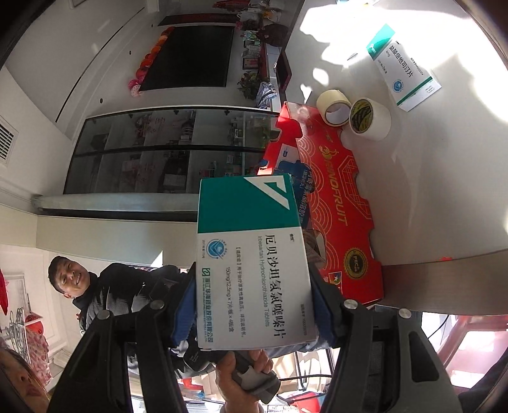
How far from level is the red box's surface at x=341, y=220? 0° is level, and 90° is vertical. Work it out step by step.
Normal (right, down, forward): (0.18, -0.40, -0.90)
Up: (-0.98, -0.04, -0.18)
Result: 90 degrees
